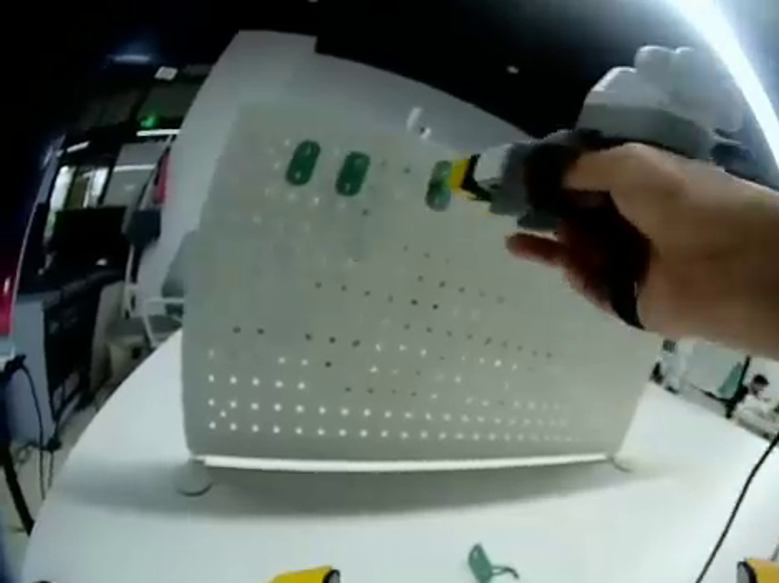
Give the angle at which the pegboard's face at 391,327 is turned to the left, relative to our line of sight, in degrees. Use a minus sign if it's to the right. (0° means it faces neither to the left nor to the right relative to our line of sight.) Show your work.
Normal (right, down, forward): (0.23, 0.14, -0.96)
Result: -14
